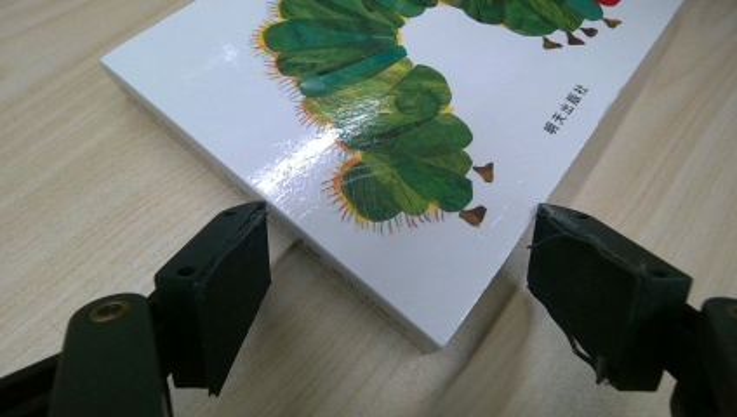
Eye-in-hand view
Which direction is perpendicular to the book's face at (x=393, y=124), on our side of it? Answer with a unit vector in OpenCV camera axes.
[0.06, -0.41, -0.91]

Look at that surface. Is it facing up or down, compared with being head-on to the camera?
up

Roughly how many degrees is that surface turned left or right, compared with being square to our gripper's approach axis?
right by 4 degrees

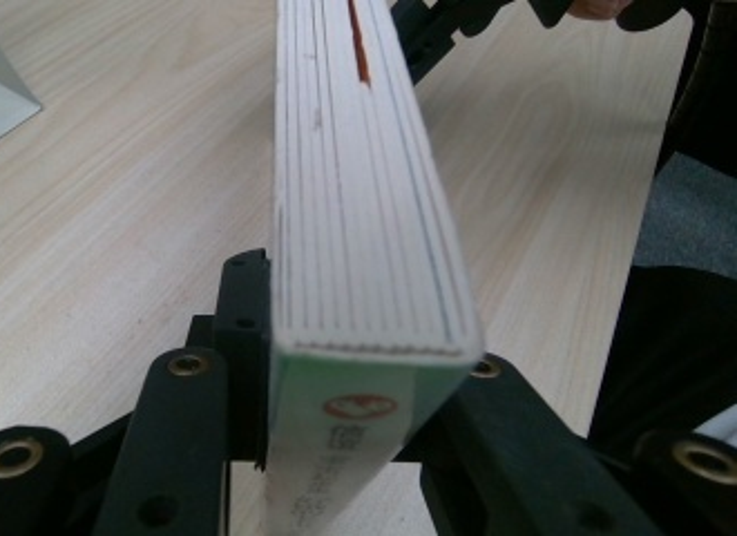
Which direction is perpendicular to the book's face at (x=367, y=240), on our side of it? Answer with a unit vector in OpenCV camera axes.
[0.23, -0.57, -0.79]

